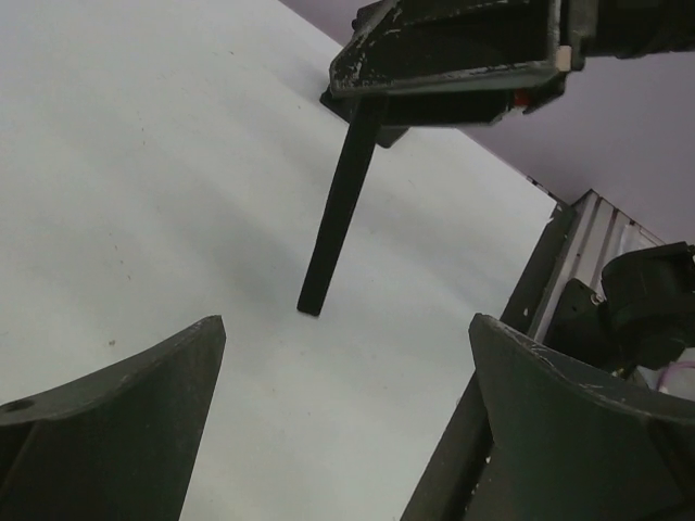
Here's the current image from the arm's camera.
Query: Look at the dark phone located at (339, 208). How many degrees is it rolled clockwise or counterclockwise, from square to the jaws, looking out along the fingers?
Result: CW by 20 deg
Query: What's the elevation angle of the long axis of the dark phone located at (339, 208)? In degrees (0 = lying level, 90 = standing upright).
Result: 56 deg
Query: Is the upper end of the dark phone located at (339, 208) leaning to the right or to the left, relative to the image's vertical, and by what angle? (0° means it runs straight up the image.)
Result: Right by 16 deg
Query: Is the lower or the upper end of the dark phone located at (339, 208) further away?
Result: Lower
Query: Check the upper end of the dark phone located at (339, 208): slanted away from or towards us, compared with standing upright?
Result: Away
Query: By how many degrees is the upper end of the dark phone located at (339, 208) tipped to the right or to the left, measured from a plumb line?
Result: Left by 10 deg
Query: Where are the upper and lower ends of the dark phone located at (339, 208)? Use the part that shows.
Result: (372, 95) and (308, 314)
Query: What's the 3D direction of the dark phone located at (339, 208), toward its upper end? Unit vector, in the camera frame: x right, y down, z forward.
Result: [0.28, -0.90, -0.32]
